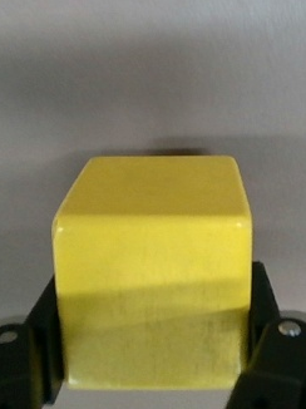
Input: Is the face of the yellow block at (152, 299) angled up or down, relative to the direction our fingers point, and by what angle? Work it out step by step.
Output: Normal (right, down, forward): [-0.07, 0.34, -0.94]
Fingers: [0.07, -0.30, 0.95]
Result: down by 2 degrees
